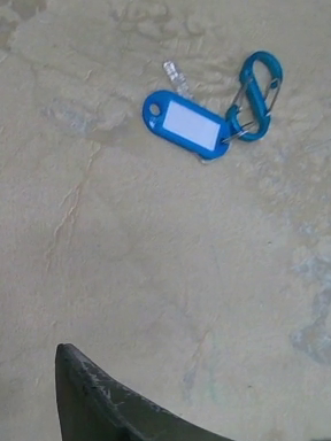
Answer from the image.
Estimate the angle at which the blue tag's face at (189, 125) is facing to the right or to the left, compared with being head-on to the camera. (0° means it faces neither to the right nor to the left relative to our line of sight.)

38 deg to the right

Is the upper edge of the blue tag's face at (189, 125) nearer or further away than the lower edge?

further away

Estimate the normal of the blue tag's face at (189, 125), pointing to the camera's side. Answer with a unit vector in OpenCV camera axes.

(0.57, -0.15, -0.81)

